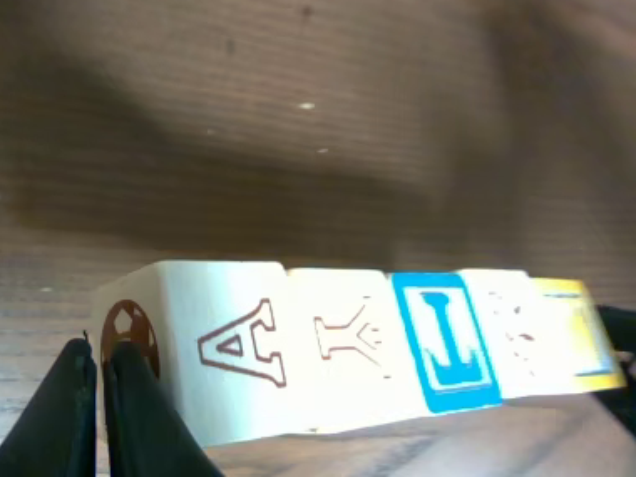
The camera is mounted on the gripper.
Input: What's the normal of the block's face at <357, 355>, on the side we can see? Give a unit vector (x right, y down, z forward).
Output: (0.74, -0.19, -0.65)
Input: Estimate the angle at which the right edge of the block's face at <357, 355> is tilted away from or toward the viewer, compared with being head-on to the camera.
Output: 51° away
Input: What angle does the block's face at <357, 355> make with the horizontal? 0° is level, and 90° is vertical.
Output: 14°
